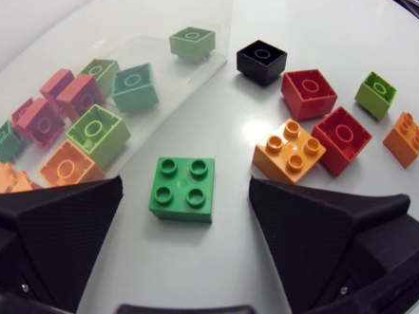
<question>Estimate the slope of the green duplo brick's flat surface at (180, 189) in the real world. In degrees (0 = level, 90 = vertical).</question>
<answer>3 deg</answer>
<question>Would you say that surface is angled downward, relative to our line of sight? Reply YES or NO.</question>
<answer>NO</answer>
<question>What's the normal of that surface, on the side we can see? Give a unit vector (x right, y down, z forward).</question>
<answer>(-0.01, -0.47, -0.88)</answer>
